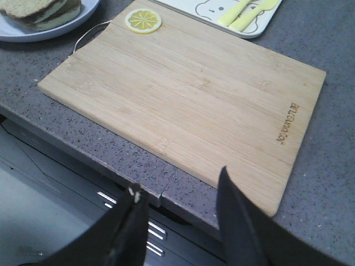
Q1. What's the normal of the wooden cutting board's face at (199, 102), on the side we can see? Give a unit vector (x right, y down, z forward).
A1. x=0.06, y=-0.51, z=-0.86

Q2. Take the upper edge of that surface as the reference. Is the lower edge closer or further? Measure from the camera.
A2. closer

